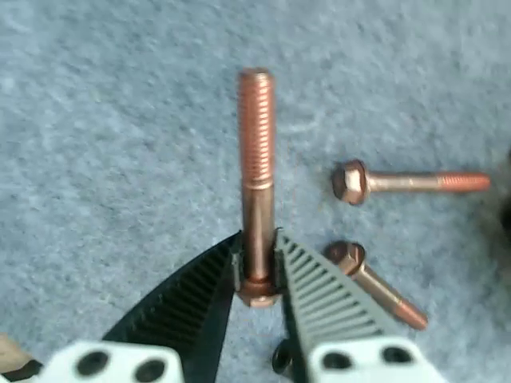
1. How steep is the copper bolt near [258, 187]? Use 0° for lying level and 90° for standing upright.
1°
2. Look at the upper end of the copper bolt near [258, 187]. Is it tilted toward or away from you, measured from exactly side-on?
Toward
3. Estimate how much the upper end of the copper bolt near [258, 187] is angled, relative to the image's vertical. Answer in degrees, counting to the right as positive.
-1
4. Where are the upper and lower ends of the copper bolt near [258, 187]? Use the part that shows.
[256, 68] and [259, 306]
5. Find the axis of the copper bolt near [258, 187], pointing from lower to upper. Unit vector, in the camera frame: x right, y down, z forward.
(-0.01, -0.95, -0.31)
